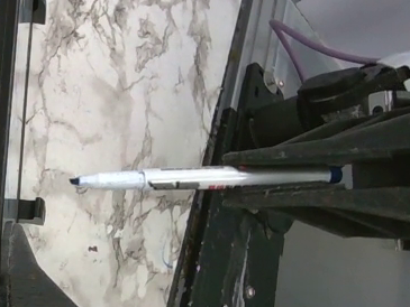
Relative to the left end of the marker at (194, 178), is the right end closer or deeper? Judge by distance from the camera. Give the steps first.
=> Ends: right (342, 175); left (70, 181)
Axis, left to right (right, down, forward): [0.92, -0.01, 0.40]
Result: Deeper.
